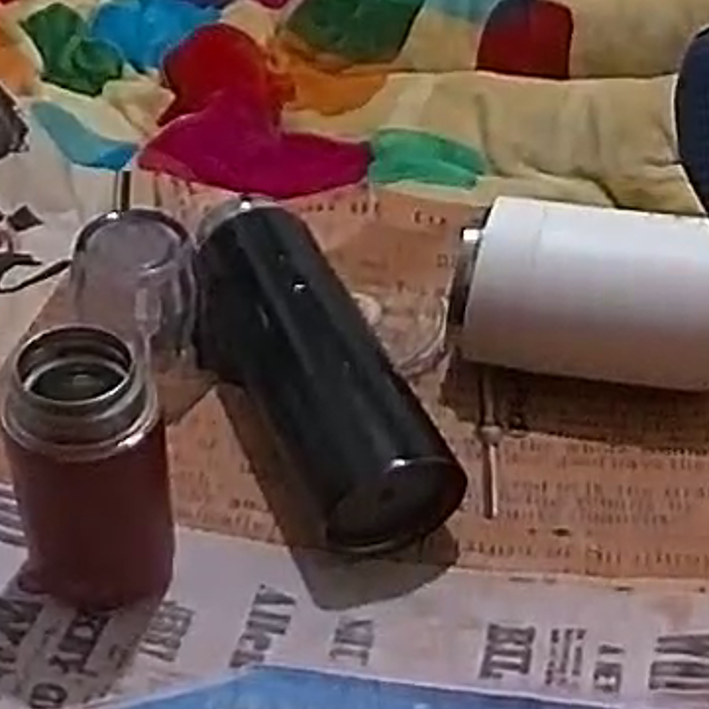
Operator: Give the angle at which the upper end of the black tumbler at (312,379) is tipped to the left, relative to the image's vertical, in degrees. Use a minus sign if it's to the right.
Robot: 32
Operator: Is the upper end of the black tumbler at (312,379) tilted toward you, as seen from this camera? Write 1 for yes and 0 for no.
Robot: 0
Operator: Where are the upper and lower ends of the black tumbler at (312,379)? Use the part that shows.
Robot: (211,214) and (415,541)
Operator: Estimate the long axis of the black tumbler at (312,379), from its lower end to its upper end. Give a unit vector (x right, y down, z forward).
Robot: x=-0.41, y=-0.63, z=0.65
